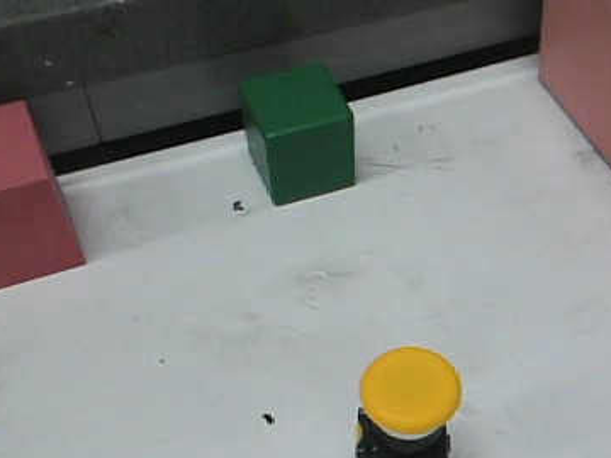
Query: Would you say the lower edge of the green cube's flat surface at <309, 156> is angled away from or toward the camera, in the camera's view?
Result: away
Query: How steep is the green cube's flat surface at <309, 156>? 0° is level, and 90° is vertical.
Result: 90°
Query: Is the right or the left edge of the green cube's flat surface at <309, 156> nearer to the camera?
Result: left
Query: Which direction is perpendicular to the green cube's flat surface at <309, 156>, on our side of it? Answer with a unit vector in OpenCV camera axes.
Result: [0.28, 0.67, -0.68]
